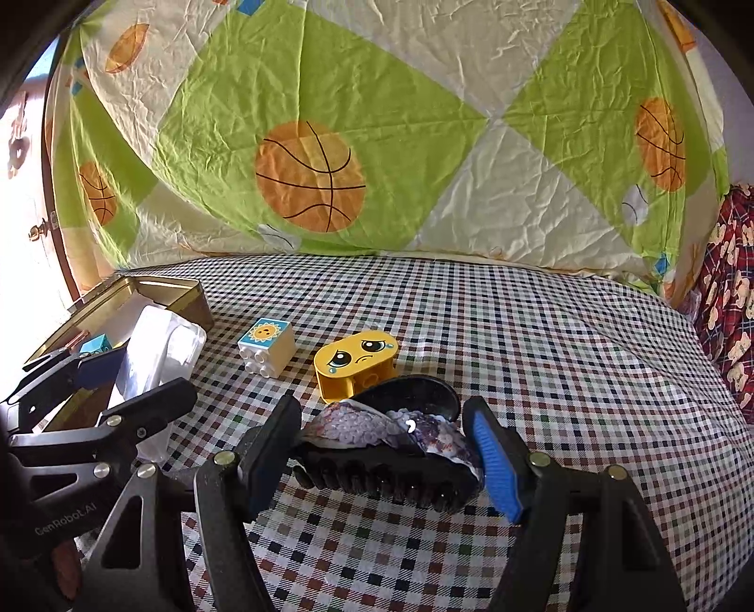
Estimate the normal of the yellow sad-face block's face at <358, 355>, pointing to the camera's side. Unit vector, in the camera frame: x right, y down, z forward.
(-0.02, -0.86, -0.51)

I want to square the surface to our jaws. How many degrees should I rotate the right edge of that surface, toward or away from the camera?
turn it 1° away from the camera

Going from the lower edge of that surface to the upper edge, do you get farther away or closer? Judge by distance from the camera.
farther away

